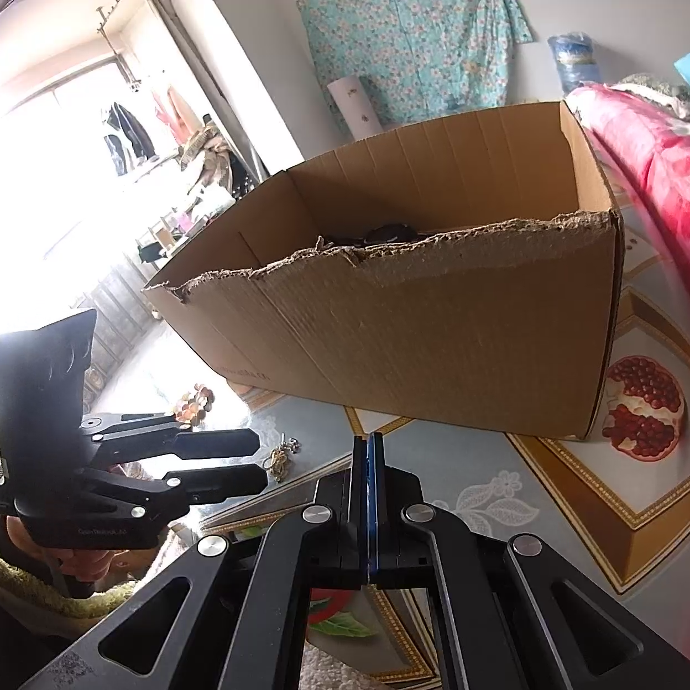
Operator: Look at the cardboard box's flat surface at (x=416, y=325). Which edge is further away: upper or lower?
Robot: Lower.
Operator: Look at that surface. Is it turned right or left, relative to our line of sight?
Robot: Left.
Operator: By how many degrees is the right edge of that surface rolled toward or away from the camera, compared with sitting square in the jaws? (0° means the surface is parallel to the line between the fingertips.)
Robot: 23° toward.
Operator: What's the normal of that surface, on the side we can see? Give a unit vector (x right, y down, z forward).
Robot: [-0.43, 0.75, -0.50]
